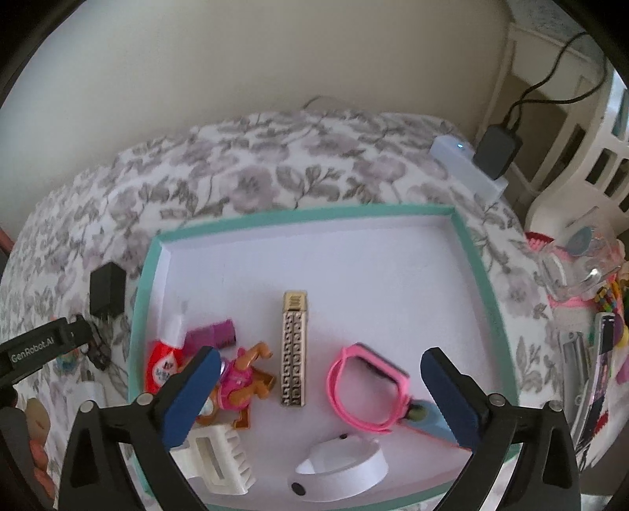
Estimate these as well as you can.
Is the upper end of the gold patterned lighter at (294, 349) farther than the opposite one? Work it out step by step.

Ends: upper (296, 291); lower (292, 406)
Axis, lower to upper (right, down, forward): (0.02, -0.85, 0.53)
Result: Yes

